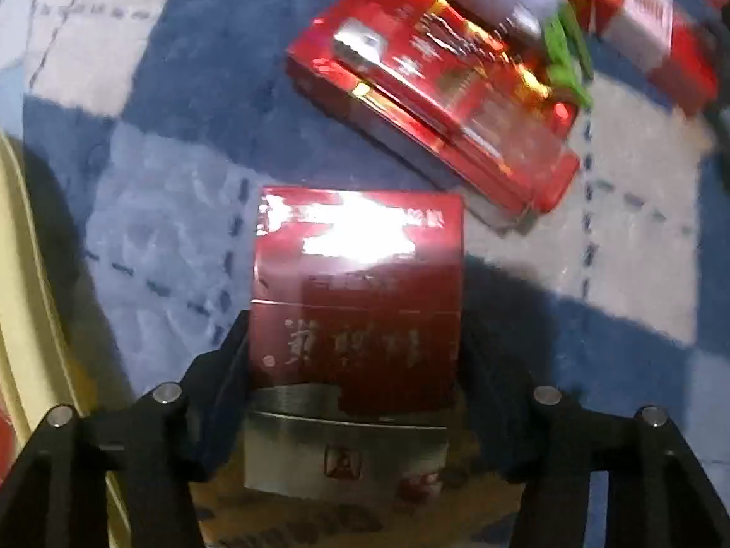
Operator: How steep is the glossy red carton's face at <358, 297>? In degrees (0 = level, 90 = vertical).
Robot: 7 degrees
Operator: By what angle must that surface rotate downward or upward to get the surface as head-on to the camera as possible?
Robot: turn it up by 5 degrees
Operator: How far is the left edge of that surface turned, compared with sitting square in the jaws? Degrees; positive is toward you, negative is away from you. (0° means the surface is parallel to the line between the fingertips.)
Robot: -2
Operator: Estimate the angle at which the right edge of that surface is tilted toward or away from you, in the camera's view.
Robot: toward by 1 degree
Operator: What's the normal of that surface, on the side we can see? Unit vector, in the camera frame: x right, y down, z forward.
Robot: (0.01, 0.03, -1.00)
